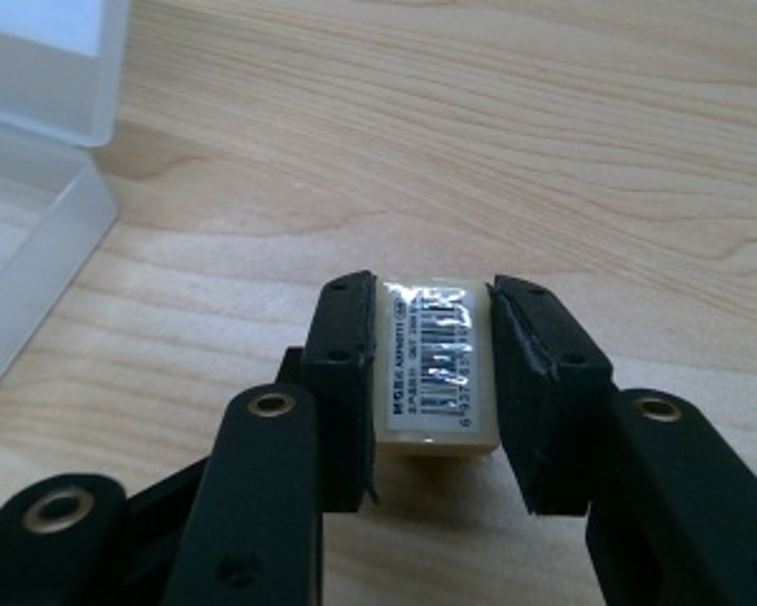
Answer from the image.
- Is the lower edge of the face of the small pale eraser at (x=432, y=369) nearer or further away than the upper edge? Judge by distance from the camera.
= Nearer
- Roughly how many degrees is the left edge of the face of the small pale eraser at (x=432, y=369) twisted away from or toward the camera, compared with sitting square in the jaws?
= 4 degrees toward
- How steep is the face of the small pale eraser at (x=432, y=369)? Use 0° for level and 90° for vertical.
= 4 degrees
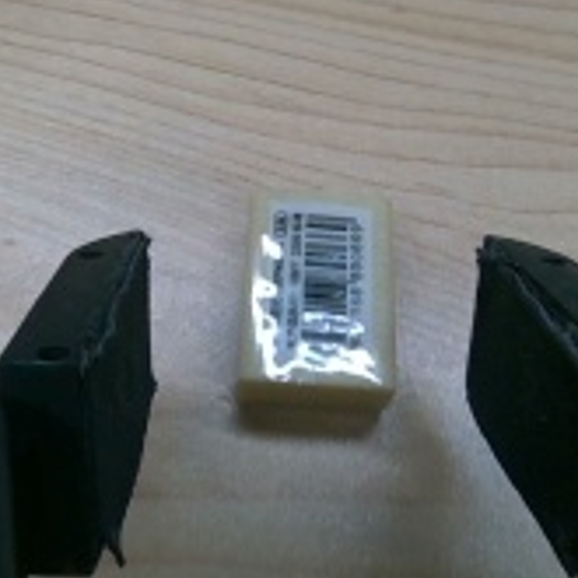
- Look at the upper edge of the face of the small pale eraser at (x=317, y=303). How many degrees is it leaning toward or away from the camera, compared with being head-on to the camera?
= 22 degrees away
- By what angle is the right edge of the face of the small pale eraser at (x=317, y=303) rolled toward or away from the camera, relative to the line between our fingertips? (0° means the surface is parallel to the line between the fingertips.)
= 0 degrees
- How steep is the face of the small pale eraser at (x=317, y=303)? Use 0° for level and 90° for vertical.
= 2 degrees
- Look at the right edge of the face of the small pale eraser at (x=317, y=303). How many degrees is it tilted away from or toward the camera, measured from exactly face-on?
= 6 degrees away
